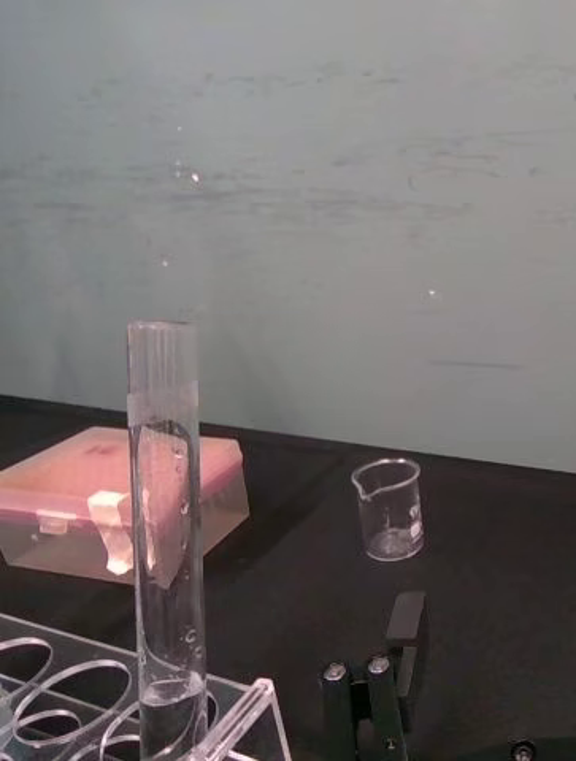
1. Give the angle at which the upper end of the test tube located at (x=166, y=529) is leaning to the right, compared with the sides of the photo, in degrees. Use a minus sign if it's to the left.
-2
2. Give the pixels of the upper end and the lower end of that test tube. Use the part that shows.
(x=160, y=323) and (x=173, y=758)
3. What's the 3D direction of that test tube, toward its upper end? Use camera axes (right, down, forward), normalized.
(-0.01, -1.00, -0.05)
